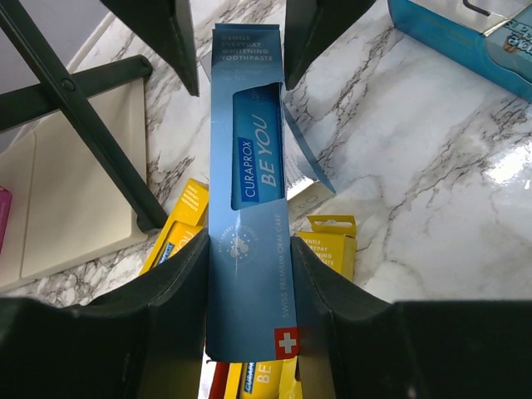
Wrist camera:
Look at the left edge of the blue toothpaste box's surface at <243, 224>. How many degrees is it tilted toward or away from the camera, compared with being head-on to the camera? Toward by 1°.
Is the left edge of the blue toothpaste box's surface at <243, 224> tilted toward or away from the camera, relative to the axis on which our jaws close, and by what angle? Toward by 5°.
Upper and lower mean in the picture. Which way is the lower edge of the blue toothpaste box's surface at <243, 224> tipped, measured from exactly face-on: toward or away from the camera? Toward.
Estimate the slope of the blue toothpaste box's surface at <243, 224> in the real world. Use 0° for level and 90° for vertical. 35°.
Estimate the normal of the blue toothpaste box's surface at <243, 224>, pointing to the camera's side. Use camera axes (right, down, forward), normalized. x=0.07, y=-0.34, z=-0.94
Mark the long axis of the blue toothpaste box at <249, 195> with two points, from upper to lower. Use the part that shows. <248, 25> and <249, 361>
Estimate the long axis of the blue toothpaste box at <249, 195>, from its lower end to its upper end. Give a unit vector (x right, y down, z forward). x=-0.02, y=-0.94, z=0.35
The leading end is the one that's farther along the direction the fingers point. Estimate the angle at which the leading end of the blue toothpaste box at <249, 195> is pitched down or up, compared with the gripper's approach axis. Up by 20°.
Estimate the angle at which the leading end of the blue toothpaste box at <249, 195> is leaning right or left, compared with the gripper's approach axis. Left by 1°.
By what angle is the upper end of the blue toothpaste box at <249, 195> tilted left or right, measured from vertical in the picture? 0°.
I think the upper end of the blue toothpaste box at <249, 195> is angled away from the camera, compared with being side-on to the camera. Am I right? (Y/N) Y
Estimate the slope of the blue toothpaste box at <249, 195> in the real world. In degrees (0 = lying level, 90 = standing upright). 5°.
